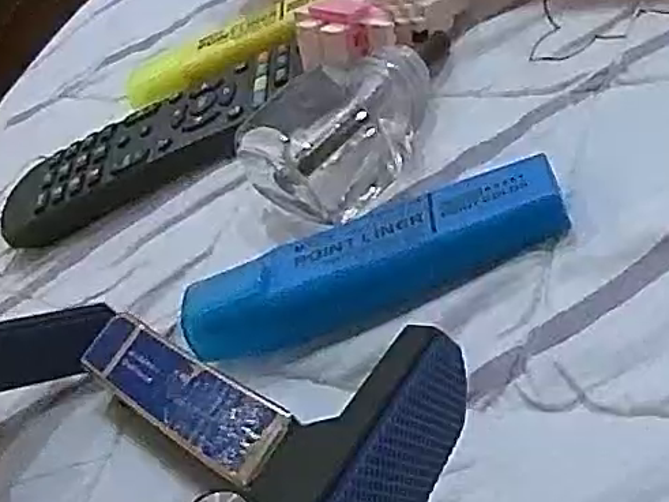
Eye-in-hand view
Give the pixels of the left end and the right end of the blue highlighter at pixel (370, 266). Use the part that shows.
(185, 343) and (558, 189)
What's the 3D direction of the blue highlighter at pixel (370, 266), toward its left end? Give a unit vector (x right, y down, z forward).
[-0.89, 0.37, 0.27]
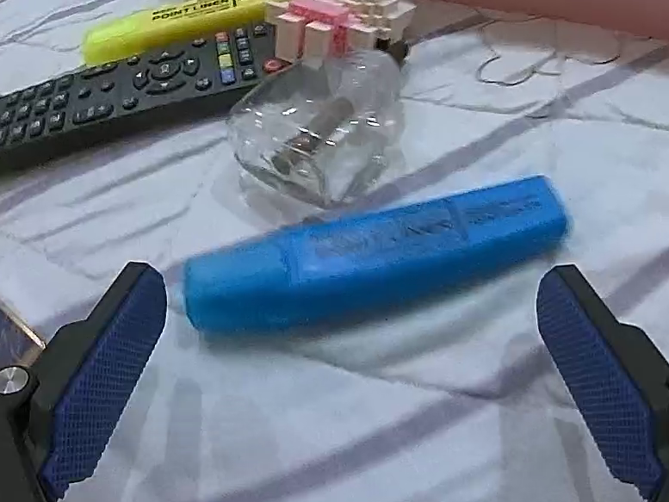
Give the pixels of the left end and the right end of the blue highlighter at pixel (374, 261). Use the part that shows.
(182, 305) and (564, 205)
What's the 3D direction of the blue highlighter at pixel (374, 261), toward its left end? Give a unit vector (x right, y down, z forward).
[-0.97, 0.24, -0.04]
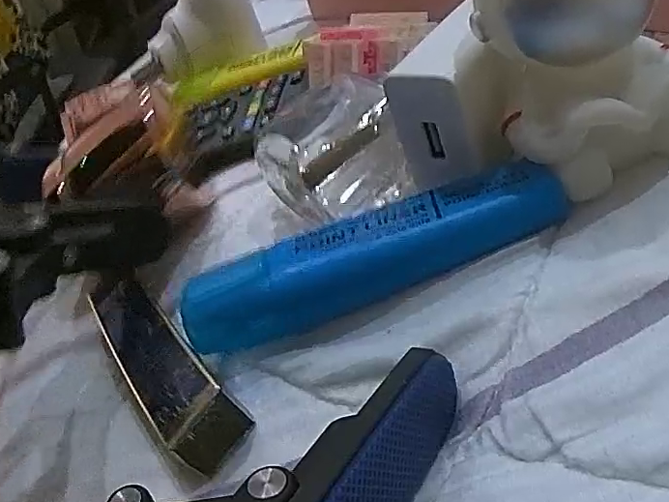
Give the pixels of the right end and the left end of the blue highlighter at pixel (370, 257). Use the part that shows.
(562, 184) and (184, 332)
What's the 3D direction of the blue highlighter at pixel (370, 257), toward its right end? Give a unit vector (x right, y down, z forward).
[0.92, -0.34, -0.20]
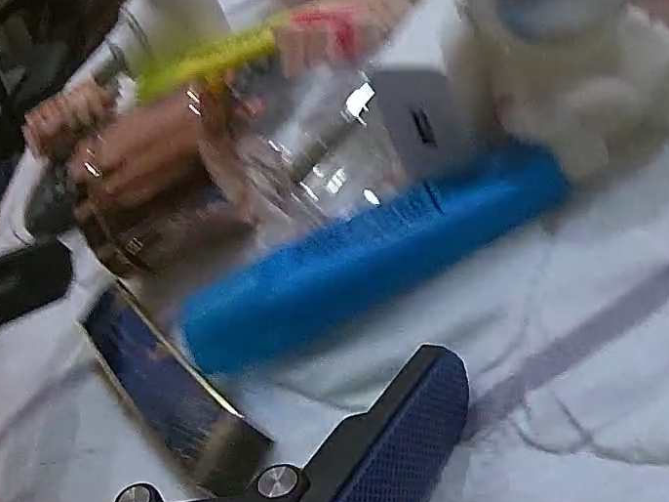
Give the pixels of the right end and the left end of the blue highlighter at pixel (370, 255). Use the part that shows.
(557, 158) and (192, 358)
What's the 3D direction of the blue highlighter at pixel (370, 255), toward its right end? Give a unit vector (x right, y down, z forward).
[0.88, -0.45, -0.15]
